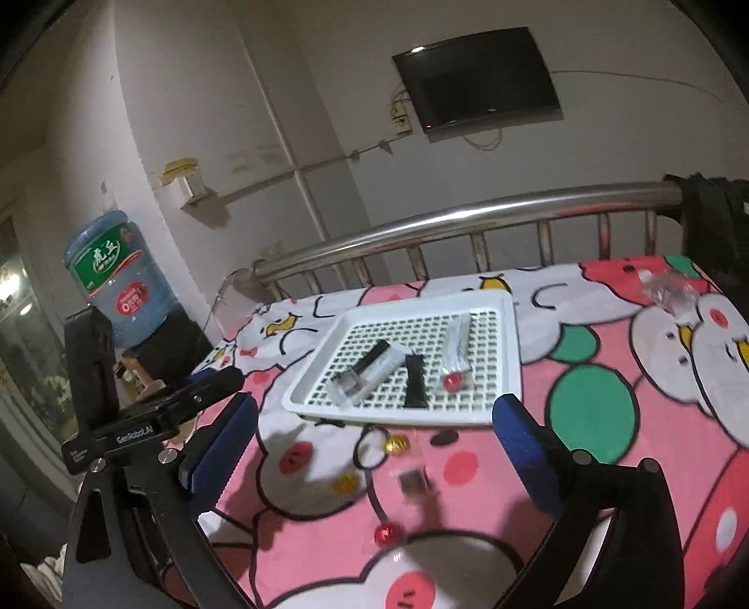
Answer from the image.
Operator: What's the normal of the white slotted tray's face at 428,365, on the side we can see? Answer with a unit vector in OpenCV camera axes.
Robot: [-0.34, -0.83, -0.44]
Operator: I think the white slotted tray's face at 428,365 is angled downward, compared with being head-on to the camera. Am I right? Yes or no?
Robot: No.
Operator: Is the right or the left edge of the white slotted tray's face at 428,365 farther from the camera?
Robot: Left.
